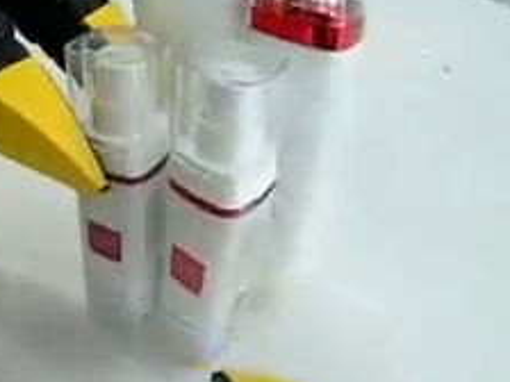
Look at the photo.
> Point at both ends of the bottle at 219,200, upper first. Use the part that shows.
230,43 and 191,356
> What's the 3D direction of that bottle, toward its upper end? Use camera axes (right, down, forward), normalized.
x=0.14, y=-0.86, z=-0.49
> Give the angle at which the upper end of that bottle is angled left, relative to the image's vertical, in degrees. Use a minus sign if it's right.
-7
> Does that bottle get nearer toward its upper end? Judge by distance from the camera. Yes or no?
Yes
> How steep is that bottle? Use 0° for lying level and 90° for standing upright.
83°
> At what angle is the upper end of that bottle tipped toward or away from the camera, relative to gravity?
7° away
